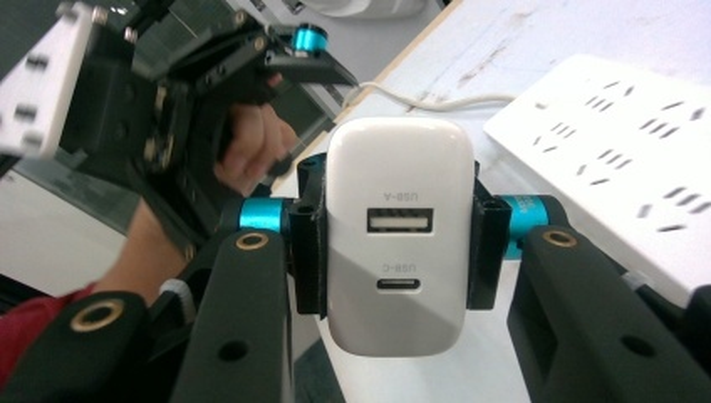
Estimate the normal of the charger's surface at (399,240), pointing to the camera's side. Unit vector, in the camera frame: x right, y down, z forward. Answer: [-0.03, 0.17, -0.98]
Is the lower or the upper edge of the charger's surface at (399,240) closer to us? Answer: upper
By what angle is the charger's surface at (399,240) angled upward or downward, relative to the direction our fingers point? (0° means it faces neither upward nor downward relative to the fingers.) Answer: 8 degrees up
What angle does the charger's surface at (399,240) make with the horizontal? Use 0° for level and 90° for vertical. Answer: 65 degrees
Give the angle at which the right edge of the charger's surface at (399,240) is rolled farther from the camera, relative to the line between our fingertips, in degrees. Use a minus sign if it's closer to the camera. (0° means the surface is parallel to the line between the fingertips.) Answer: -2
